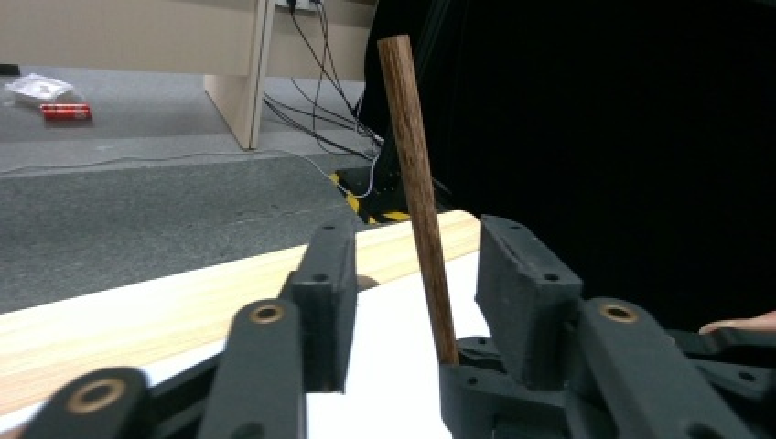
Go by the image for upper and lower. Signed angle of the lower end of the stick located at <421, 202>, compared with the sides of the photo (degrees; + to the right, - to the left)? 9
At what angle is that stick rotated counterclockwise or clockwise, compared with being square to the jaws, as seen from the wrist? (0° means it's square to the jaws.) 11° CCW.
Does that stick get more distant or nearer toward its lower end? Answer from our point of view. More distant.
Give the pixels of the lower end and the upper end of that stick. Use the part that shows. <447, 364> and <393, 36>
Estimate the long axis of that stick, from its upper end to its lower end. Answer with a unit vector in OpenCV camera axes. (0.18, 0.91, 0.37)
